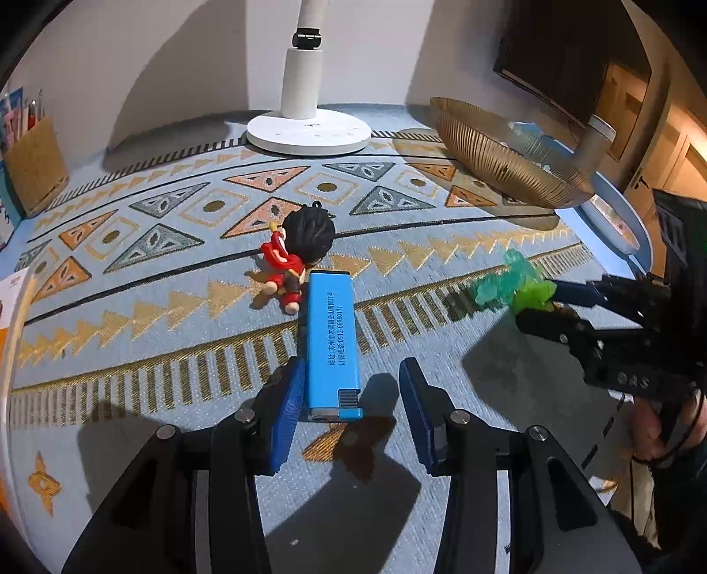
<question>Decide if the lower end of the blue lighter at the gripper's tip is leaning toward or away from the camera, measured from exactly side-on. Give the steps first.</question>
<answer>Ends: lower 329,421; upper 332,269
Axis, upper to lower (right, down, forward): x=0.02, y=0.77, z=-0.64
Result: Toward the camera.</answer>
